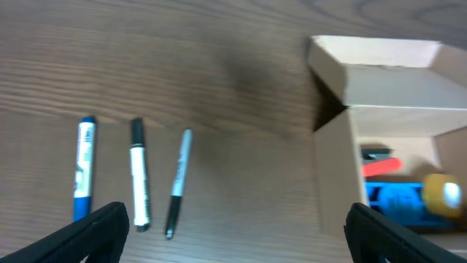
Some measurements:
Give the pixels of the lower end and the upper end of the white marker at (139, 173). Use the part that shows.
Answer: (142, 231) and (135, 118)
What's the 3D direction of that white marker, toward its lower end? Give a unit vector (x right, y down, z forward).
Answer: x=0.17, y=0.94, z=-0.29
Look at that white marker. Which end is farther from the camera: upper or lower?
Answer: the upper end
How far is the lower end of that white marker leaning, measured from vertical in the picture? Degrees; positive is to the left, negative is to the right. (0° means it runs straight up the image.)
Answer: -4
